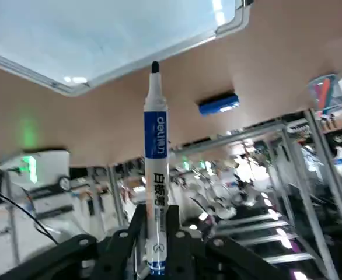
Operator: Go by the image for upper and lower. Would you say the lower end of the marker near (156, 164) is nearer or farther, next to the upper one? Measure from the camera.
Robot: Farther
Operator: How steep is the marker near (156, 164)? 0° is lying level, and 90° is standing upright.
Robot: 70 degrees
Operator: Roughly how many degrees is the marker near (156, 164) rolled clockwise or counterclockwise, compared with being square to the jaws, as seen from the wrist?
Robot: 0 degrees
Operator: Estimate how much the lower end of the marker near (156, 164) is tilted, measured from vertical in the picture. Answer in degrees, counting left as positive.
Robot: -1
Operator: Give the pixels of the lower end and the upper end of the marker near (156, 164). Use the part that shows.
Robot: (157, 275) and (155, 61)
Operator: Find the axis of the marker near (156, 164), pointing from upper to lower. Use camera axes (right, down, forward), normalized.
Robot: x=0.00, y=1.00, z=0.09
